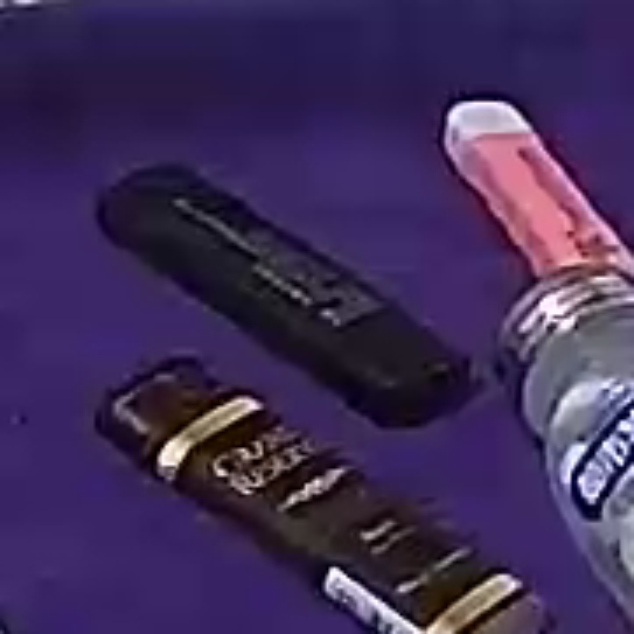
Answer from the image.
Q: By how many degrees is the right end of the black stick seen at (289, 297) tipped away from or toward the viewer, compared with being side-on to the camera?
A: toward by 31°
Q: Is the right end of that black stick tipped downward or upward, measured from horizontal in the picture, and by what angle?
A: down by 33°
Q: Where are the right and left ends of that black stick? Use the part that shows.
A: (465, 416) and (111, 183)
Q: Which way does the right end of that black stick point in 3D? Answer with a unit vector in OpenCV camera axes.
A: x=0.72, y=0.48, z=-0.50
